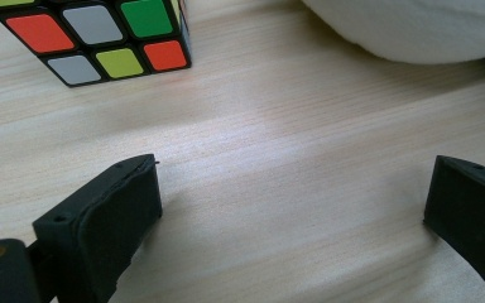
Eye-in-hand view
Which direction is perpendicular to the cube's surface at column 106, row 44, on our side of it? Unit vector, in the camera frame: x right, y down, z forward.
x=0.12, y=0.86, z=-0.49
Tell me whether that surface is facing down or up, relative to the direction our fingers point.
Down.
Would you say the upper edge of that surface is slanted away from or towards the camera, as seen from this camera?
Towards the camera.
